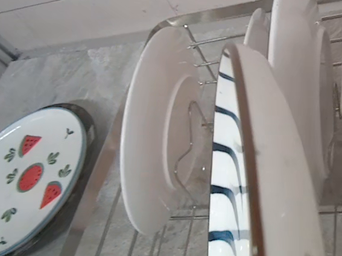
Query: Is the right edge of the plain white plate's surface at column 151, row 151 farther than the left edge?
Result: yes
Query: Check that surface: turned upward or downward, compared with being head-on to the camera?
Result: down
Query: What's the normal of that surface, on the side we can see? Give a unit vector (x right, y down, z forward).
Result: x=0.78, y=0.07, z=-0.62
